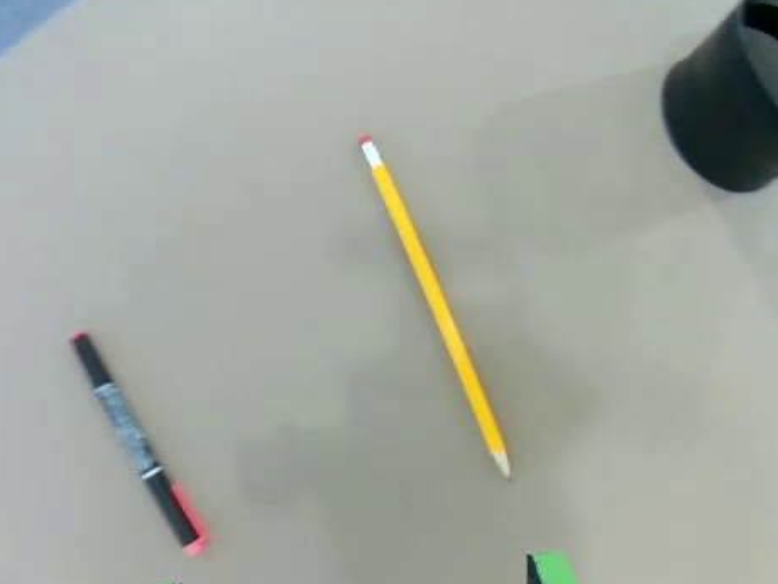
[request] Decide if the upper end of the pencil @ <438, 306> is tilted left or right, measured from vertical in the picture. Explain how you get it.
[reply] Ends: upper <362, 137>; lower <508, 478>
Result: Left.
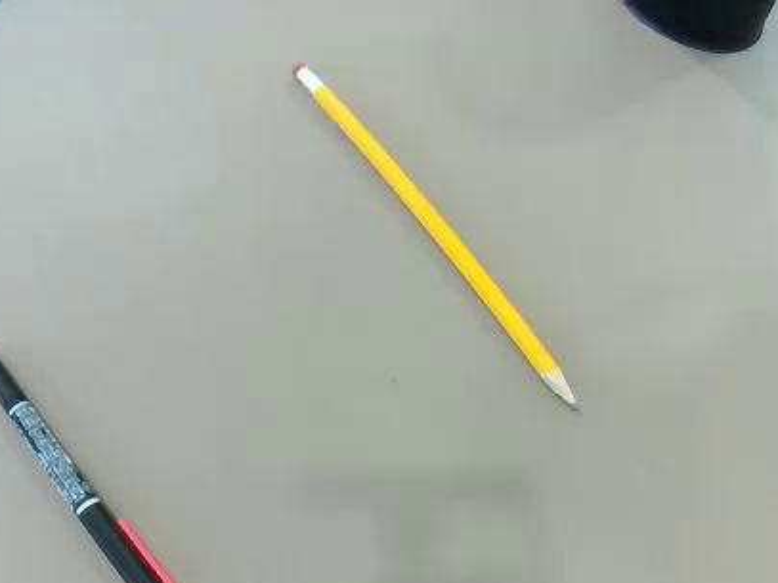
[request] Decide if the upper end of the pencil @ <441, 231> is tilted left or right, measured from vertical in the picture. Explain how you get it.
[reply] Ends: upper <296, 66>; lower <574, 407>
Result: Left.
